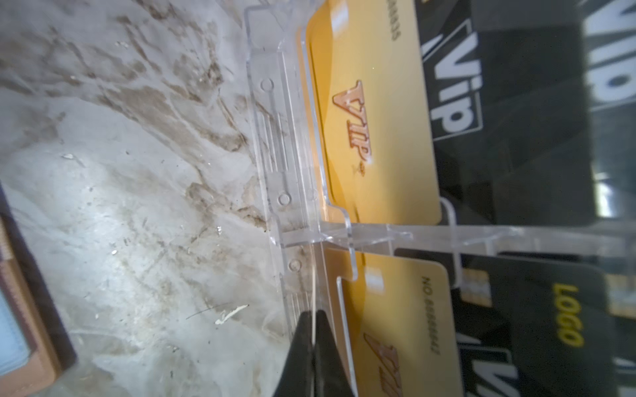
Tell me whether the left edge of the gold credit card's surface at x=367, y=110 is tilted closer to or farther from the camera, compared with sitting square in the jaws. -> Farther from the camera
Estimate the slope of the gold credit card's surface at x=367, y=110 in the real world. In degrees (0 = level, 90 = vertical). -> 55 degrees
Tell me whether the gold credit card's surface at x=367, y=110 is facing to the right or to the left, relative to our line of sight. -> To the left
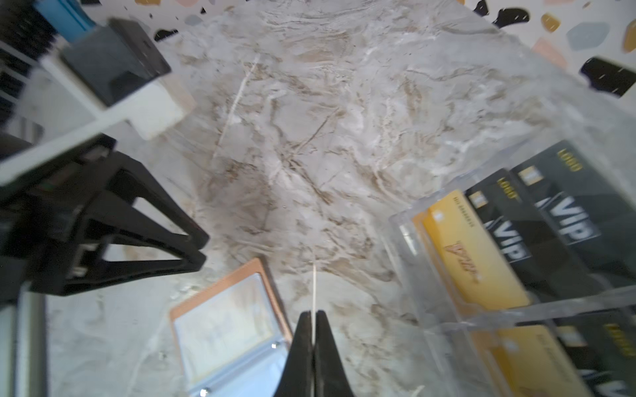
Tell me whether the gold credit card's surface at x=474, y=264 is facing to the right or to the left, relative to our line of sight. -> To the left
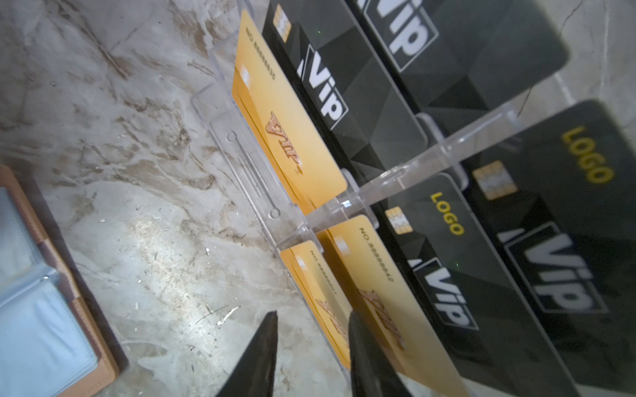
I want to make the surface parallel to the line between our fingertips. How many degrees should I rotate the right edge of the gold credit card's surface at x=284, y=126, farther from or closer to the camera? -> Turn it 48 degrees farther from the camera
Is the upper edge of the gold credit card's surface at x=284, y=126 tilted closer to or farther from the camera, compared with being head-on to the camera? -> Closer to the camera
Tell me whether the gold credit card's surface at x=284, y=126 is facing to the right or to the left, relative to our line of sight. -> To the left
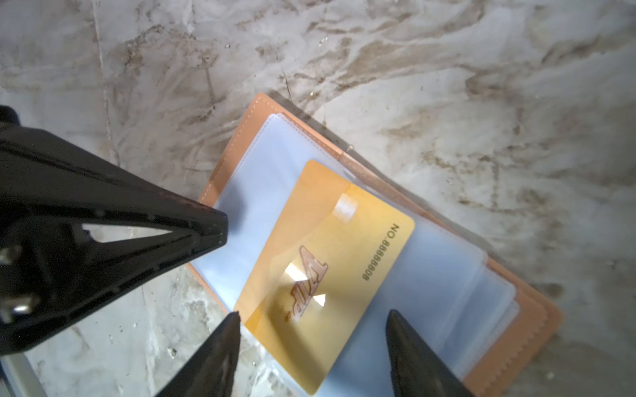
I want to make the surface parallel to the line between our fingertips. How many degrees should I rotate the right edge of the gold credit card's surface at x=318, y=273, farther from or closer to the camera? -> Turn it 22 degrees farther from the camera
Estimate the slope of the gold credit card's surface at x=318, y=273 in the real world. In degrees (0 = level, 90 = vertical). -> 5 degrees
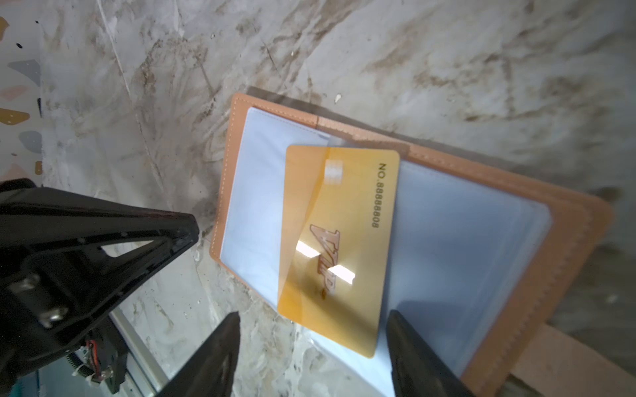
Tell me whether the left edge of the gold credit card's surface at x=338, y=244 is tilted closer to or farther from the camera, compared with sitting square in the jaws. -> Farther from the camera
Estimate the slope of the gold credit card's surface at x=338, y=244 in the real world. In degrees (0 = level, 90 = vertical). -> 1 degree
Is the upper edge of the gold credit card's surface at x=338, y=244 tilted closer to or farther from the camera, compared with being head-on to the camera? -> Closer to the camera
